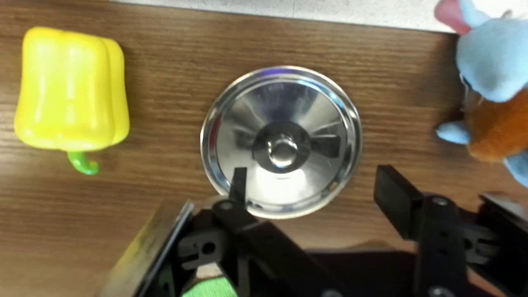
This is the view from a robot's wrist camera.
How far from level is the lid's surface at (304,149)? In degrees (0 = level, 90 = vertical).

1 degree

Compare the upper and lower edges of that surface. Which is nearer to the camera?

Upper

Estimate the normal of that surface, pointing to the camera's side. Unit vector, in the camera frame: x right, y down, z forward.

[0.01, 0.29, -0.96]

